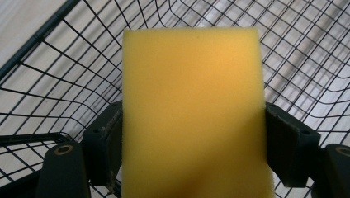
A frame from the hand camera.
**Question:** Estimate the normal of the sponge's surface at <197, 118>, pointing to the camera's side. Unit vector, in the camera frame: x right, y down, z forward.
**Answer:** x=0.03, y=-0.06, z=-1.00

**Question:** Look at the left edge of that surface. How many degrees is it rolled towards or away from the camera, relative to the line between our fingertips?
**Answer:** Towards by 2 degrees.

